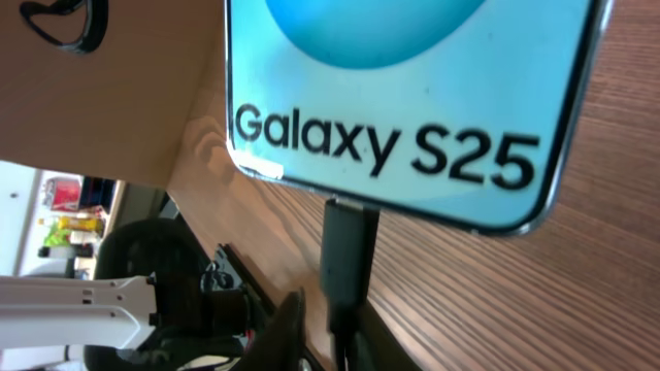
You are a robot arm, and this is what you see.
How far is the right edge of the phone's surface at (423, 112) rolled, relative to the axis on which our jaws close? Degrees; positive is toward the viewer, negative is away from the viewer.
31
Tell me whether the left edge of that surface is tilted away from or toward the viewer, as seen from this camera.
Away from the viewer.
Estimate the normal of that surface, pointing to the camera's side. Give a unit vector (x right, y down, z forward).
[-0.51, 0.21, -0.83]
